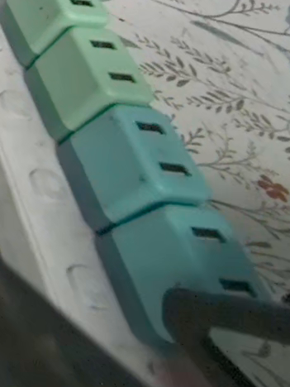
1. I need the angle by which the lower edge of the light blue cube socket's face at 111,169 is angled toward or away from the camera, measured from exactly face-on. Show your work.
Normal (right, down, forward): x=-0.73, y=-0.03, z=-0.68
Result: 4° toward
